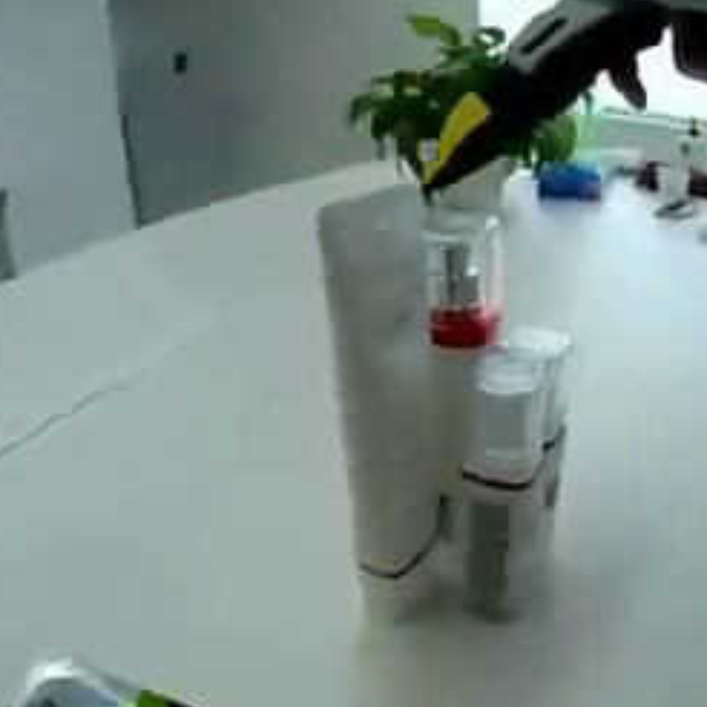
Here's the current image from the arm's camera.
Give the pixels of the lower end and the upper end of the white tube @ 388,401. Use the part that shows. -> 400,616 and 377,186
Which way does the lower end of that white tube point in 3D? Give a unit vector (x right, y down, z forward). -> (0.07, 0.91, 0.40)
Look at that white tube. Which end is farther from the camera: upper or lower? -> the lower end
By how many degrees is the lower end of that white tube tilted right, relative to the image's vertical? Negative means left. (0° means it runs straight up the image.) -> 3
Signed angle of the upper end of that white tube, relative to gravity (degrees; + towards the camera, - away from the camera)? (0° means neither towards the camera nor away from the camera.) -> -2
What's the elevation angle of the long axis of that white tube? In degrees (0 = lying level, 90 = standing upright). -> 88 deg
